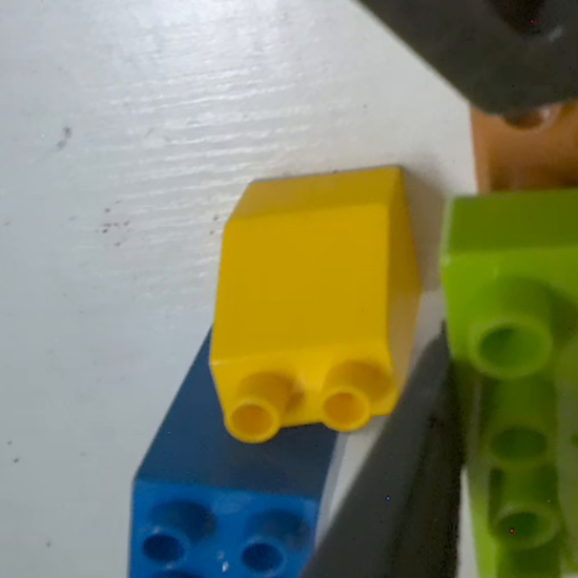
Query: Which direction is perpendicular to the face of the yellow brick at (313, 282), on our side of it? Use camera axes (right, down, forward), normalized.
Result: [-0.29, -0.22, -0.93]
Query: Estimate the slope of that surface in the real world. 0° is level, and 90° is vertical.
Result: 53°
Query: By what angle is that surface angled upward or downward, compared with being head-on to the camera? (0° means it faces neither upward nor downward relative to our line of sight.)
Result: Up by 13°
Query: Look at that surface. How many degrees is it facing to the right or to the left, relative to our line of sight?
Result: Left by 16°
